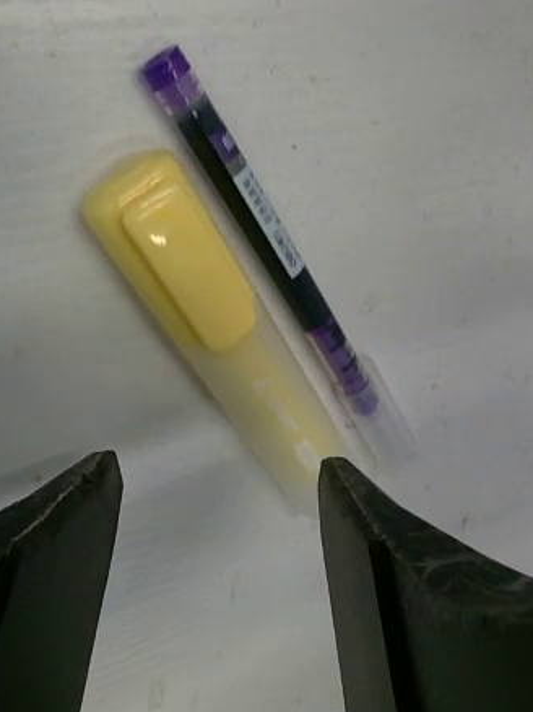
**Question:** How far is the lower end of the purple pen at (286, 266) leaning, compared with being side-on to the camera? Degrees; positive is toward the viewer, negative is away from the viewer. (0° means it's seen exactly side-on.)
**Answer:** -34

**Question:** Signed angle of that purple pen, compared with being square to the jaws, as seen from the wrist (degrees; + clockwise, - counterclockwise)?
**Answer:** -29

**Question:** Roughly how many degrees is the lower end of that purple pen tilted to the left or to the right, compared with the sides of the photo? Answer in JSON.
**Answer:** {"direction": "right", "degrees": 31}

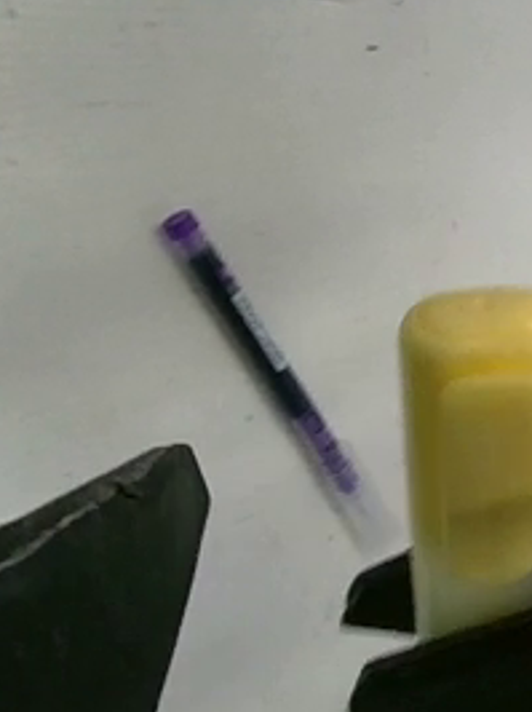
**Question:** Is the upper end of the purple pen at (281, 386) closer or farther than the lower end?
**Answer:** Closer.

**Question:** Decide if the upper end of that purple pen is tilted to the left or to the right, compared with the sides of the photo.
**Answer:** Left.

